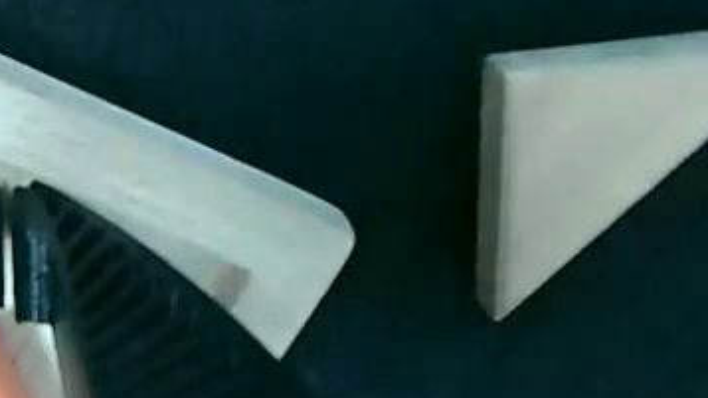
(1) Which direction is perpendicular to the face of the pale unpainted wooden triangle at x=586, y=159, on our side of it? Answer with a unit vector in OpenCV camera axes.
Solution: [0.23, 0.47, -0.85]
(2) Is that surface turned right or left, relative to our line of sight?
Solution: Right.
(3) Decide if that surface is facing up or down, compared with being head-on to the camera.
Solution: Down.
